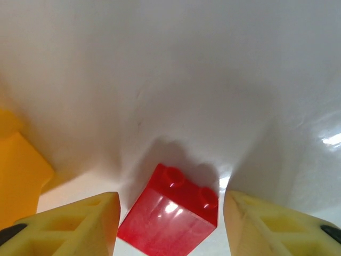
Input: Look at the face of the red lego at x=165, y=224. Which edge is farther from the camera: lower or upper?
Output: Lower
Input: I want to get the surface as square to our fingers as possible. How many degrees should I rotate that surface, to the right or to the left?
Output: Turn it right by 8 degrees
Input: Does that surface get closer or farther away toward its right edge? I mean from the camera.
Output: Closer
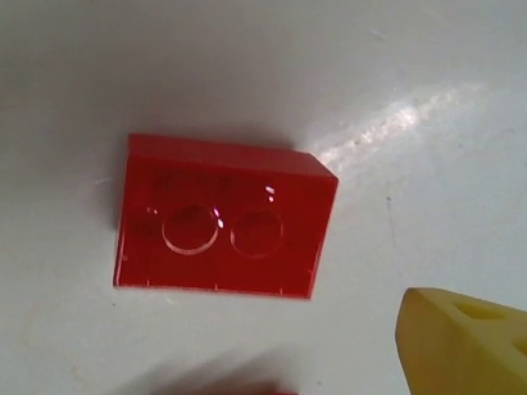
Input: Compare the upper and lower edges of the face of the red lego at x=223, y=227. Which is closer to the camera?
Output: Upper
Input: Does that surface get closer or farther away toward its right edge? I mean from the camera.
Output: Farther away
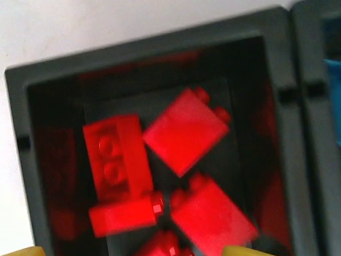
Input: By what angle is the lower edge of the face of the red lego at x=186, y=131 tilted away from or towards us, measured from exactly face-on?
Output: Towards by 1 degree
